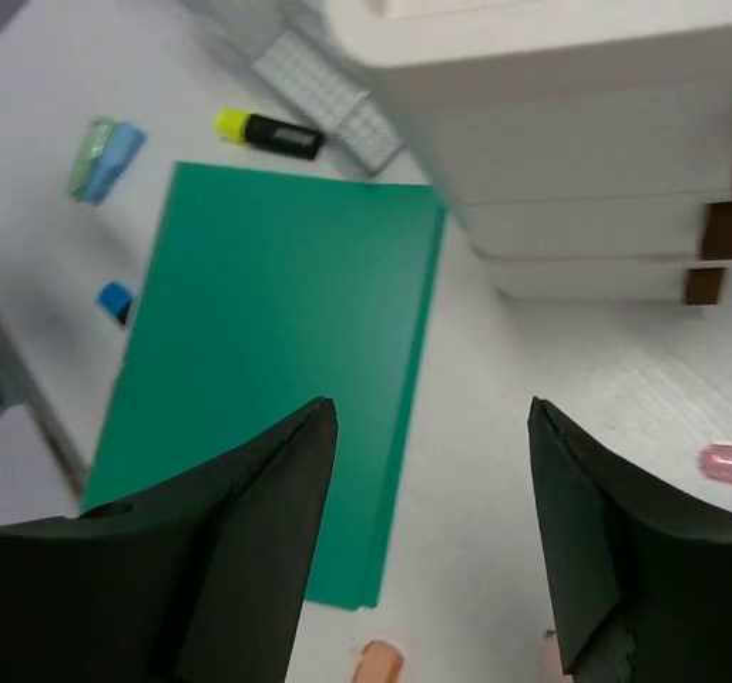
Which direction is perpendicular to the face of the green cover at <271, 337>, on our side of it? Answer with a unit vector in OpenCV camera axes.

x=-0.29, y=-0.20, z=-0.94

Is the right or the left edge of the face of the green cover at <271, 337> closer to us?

right

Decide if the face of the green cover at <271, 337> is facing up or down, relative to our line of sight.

up

